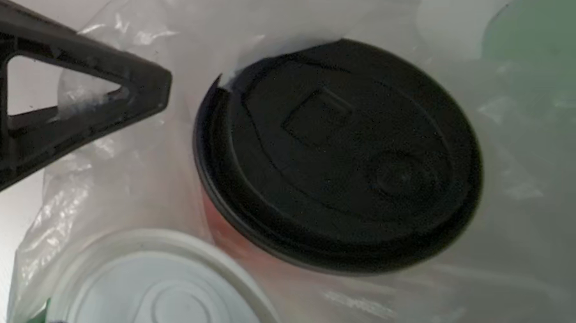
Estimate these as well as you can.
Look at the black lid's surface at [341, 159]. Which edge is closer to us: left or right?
Left.
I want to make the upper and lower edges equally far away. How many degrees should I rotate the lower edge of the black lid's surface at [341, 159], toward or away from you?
Turn it 17 deg away from me.
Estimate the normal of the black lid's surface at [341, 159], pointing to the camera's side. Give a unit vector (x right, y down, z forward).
x=0.27, y=-0.26, z=-0.93
